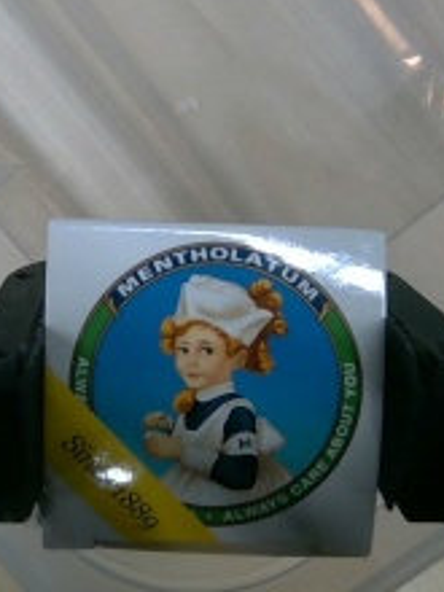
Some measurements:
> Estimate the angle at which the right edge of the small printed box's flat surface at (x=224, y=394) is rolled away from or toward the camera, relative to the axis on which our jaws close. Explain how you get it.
Normal (right, down, forward): x=0.14, y=-0.03, z=-0.99
Line between the fingertips: x=0.99, y=0.00, z=0.13
Result: 1 deg away from the camera
